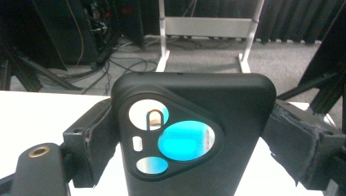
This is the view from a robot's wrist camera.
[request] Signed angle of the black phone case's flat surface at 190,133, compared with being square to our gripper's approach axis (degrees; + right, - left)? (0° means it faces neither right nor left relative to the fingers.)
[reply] 3
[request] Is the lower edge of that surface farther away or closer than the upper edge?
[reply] Farther away
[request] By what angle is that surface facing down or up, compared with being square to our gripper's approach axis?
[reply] 7° down
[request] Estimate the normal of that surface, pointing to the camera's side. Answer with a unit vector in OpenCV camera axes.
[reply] [0.07, 0.42, -0.91]
